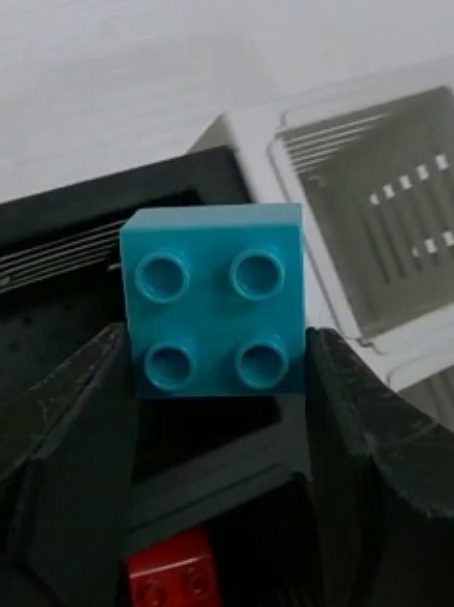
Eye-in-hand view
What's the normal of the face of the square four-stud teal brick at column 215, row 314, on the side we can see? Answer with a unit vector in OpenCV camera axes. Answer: (-0.07, 0.28, -0.96)
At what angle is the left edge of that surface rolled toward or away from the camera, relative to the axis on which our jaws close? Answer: away by 2°
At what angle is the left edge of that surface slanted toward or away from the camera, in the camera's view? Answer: away by 5°
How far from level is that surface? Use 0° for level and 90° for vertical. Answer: 35°
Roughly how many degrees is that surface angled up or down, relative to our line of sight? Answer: down by 17°
